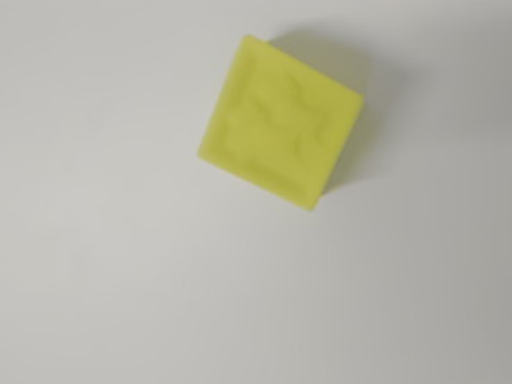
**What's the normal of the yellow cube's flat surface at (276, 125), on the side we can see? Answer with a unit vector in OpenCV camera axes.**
[-0.12, 0.13, -0.98]

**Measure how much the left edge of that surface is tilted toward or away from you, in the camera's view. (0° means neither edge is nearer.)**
5° away

